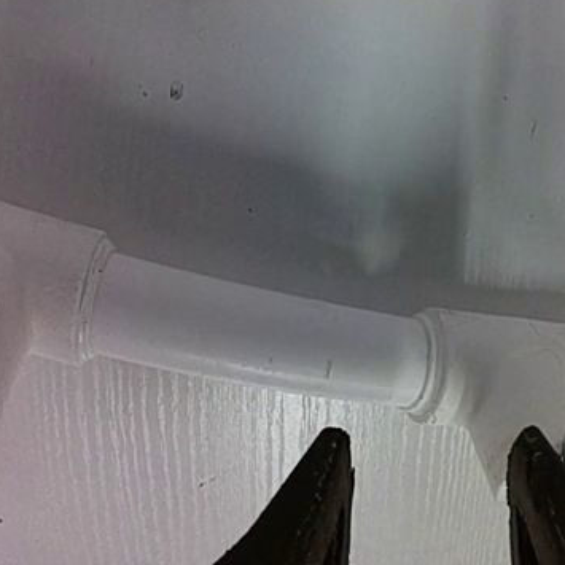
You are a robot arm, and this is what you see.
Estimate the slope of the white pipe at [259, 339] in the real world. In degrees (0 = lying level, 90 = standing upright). 0 degrees
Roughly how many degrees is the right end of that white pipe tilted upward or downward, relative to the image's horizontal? down by 12 degrees
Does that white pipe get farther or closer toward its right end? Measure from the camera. farther
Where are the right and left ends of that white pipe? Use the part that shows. [426, 368] and [95, 297]
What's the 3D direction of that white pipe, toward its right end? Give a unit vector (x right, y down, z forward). x=0.96, y=0.22, z=0.16
